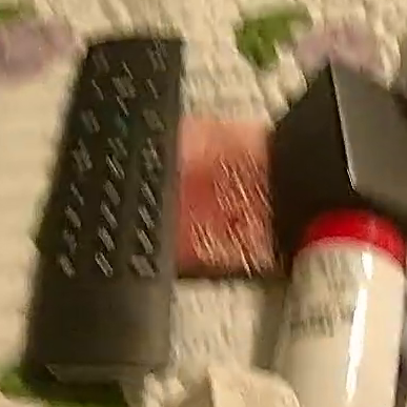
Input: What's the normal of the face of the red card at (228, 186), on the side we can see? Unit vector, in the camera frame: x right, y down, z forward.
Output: x=0.09, y=-0.60, z=-0.79
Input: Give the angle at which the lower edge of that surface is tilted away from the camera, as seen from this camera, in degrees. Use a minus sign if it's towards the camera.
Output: -39
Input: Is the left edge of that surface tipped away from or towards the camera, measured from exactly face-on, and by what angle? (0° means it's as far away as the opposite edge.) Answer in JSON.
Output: {"direction": "towards", "degrees": 9}
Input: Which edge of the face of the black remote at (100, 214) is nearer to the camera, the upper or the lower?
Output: Lower.
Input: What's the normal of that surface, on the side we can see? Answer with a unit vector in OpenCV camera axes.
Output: x=-0.02, y=-0.62, z=-0.79
